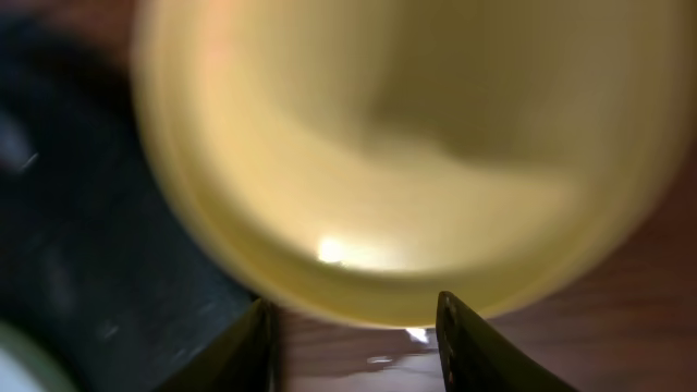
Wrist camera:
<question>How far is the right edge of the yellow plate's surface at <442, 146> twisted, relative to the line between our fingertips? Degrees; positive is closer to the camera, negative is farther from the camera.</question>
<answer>11</answer>
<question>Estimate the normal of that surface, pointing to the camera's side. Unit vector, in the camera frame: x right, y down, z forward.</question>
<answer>(-0.20, 0.24, -0.95)</answer>
